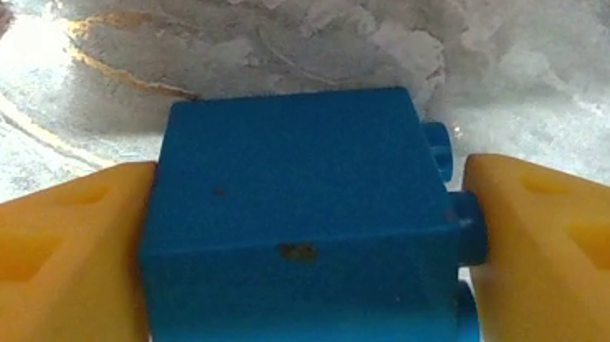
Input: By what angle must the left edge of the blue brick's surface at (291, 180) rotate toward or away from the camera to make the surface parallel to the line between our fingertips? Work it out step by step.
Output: Normal (right, down, forward): (-0.04, -0.77, -0.64)
Line between the fingertips: (1.00, -0.02, -0.02)
Result: turn it 1 degree toward the camera
